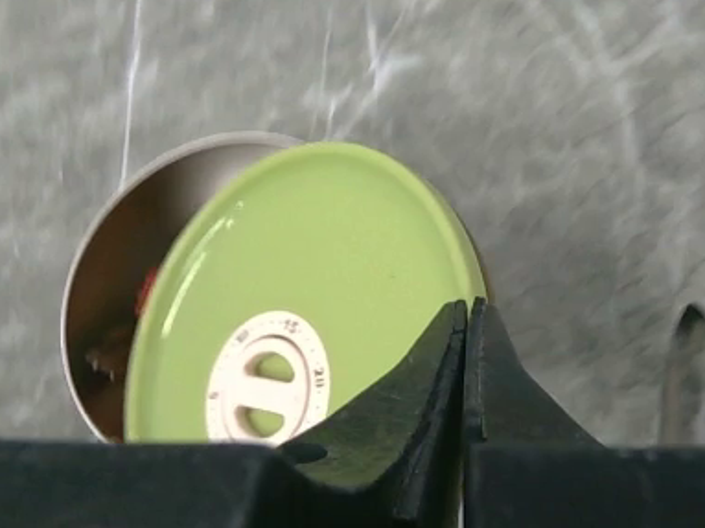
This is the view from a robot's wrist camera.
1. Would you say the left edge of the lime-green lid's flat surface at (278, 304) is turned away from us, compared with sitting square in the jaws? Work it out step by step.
Normal (right, down, forward): x=-0.63, y=-0.15, z=-0.76
Line between the fingertips: x=0.98, y=0.01, z=-0.20
Result: yes
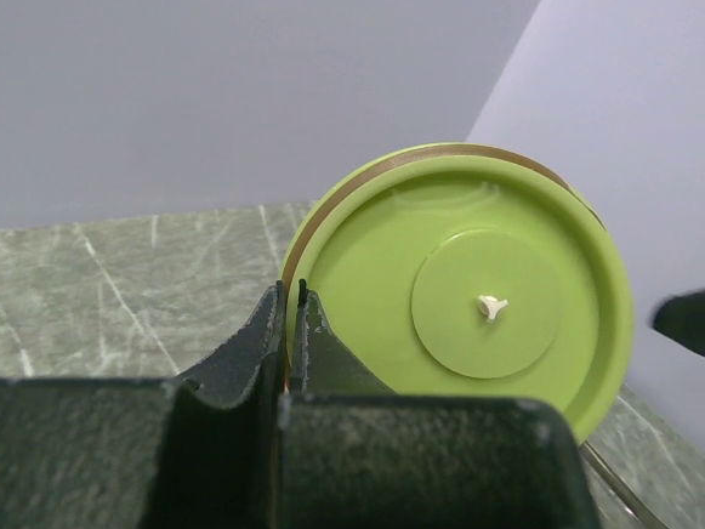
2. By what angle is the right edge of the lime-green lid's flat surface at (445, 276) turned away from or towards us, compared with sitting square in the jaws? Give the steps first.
Normal (right, down, forward): x=0.08, y=0.09, z=-0.99
Line between the fingertips: x=1.00, y=0.01, z=0.07
Result: 0 degrees
